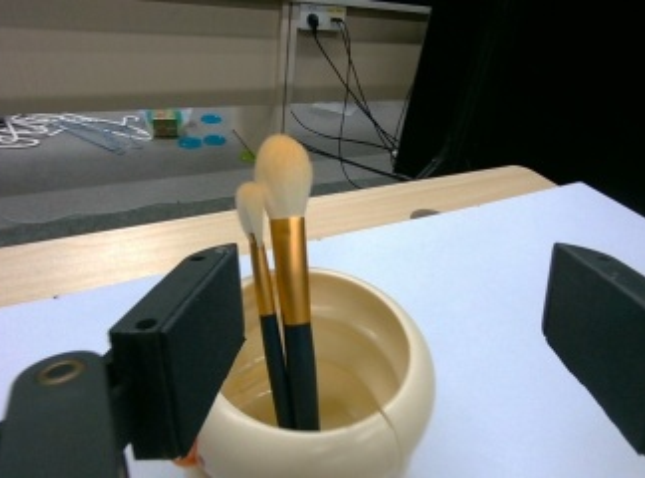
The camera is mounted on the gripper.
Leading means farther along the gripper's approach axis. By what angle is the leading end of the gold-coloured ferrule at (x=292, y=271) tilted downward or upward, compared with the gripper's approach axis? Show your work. Ends: upper (x=287, y=218); lower (x=296, y=324)
Axis, lower to upper (right, down, forward): x=-0.08, y=-0.99, z=0.06
Fingers: x=0.08, y=-0.30, z=0.95
Result: 70 degrees up
